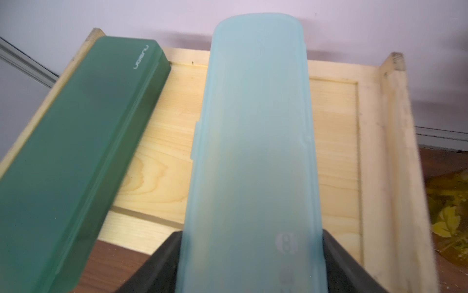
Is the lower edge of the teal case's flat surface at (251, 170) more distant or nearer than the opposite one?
nearer
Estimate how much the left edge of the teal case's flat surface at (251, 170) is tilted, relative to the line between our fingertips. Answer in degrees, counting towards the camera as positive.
-3
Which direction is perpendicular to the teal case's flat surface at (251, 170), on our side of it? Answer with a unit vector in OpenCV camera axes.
(-0.09, -0.33, -0.94)
